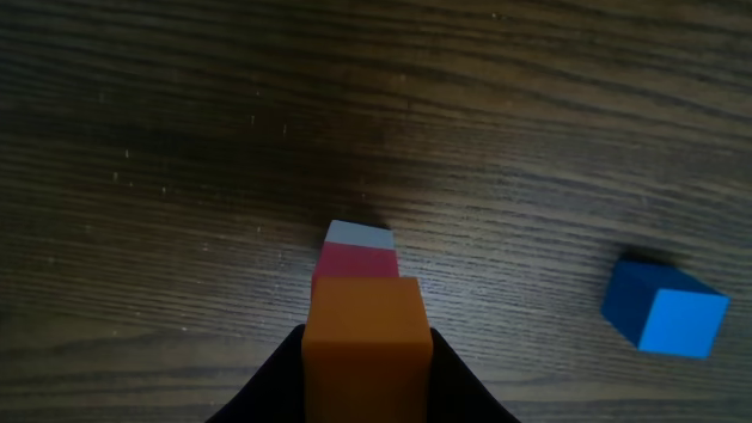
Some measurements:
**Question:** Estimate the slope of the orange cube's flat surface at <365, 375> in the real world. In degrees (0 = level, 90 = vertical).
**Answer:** 2°

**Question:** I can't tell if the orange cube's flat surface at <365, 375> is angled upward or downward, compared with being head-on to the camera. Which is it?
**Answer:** downward

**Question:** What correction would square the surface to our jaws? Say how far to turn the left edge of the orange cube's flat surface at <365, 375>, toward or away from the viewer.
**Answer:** turn it 3° away from the viewer

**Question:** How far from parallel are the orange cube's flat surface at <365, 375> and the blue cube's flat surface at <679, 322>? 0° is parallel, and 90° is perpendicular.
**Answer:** 2°

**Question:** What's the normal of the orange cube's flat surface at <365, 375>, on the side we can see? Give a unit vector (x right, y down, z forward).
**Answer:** x=0.02, y=0.22, z=-0.97

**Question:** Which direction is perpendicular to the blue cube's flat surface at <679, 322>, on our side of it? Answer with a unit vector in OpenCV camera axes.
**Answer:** x=-0.02, y=0.24, z=-0.97

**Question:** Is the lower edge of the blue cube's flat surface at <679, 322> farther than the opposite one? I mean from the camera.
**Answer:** yes

